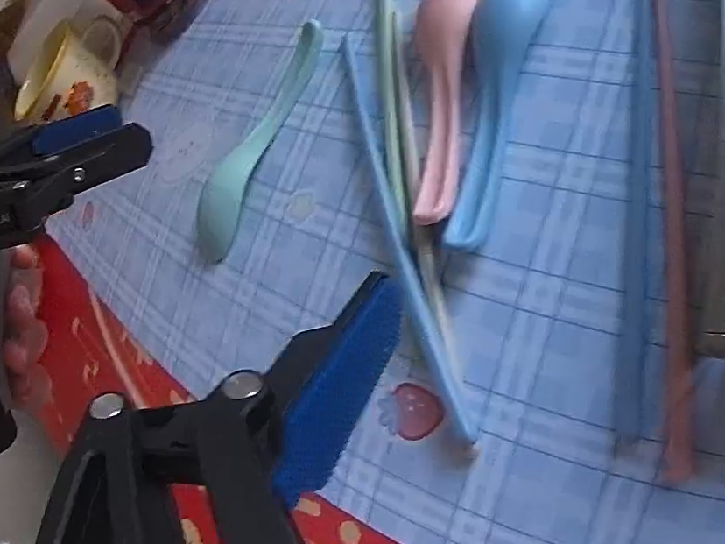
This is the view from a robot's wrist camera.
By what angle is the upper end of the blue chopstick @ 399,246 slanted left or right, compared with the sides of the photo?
left by 17 degrees
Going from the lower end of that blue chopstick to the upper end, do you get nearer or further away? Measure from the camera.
further away
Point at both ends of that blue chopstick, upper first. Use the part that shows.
346,33 and 474,451
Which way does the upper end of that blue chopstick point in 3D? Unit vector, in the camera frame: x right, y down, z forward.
x=-0.23, y=-0.89, z=0.40
